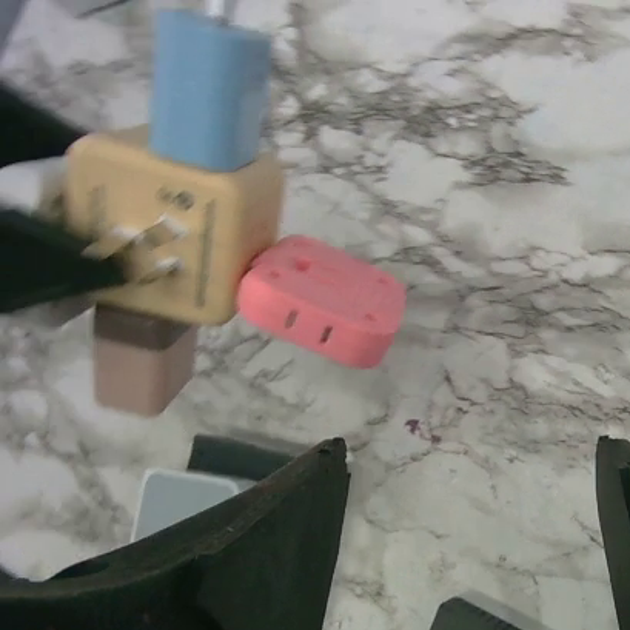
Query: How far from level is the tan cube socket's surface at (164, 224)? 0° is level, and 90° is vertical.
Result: 40°
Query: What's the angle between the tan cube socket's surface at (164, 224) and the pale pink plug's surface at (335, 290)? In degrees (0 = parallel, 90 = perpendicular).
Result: 78°
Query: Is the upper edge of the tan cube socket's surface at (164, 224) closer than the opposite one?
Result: yes
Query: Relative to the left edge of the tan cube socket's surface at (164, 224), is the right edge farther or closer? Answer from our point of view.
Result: closer
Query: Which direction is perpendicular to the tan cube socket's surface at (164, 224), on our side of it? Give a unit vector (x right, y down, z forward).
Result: [-0.21, 0.33, -0.92]
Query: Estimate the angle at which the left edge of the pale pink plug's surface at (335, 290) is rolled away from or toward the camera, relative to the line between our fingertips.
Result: toward the camera by 25°
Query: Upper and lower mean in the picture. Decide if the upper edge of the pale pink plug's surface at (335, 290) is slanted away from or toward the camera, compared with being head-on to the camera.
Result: away from the camera
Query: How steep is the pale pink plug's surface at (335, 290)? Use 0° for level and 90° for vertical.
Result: 58°
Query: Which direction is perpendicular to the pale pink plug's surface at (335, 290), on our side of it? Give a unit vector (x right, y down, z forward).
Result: [0.24, -0.79, -0.57]
